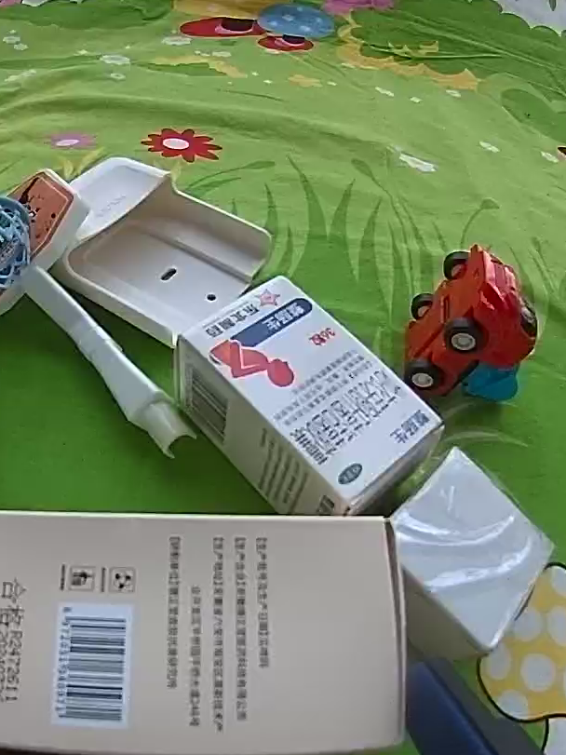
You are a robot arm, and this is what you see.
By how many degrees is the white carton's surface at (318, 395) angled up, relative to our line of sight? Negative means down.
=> 34
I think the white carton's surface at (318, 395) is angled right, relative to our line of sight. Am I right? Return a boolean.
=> true
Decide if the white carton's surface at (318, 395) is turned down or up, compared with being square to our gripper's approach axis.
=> up
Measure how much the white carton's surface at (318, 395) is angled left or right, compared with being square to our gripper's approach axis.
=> left by 3 degrees
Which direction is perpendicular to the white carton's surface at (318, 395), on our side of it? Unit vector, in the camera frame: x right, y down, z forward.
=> (0.14, -0.58, -0.80)
